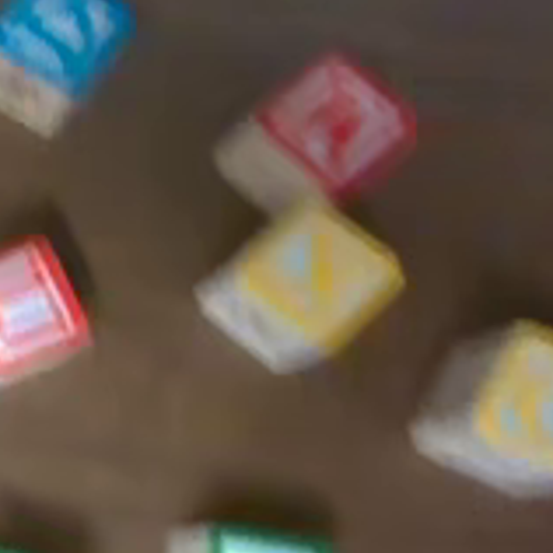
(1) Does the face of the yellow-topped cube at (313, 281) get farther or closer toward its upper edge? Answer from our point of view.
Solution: Farther.
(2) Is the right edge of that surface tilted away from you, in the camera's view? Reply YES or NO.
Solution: YES
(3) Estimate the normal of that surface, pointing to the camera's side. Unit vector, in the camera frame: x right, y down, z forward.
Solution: [0.31, -0.22, -0.92]
